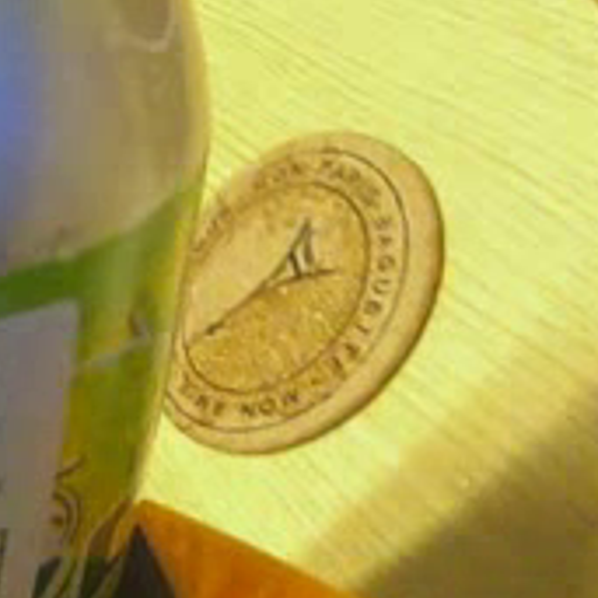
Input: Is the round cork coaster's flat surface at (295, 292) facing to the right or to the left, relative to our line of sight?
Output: Left.
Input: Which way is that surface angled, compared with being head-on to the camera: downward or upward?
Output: Up.
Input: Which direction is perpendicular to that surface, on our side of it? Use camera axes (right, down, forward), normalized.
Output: (-0.56, -0.32, -0.76)
